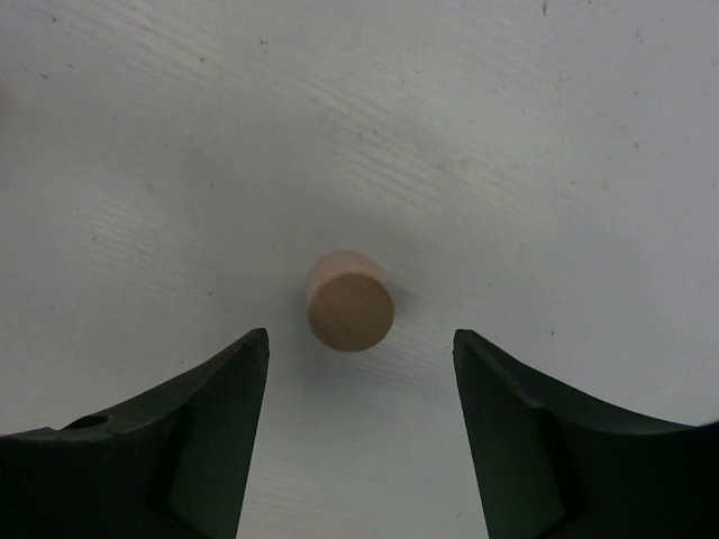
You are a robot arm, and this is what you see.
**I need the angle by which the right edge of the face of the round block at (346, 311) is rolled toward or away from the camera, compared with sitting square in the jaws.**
9 degrees away

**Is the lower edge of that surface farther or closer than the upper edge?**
farther

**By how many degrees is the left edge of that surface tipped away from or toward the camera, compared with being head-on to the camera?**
6 degrees toward

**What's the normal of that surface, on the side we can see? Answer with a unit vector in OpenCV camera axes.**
[0.13, 0.29, -0.95]

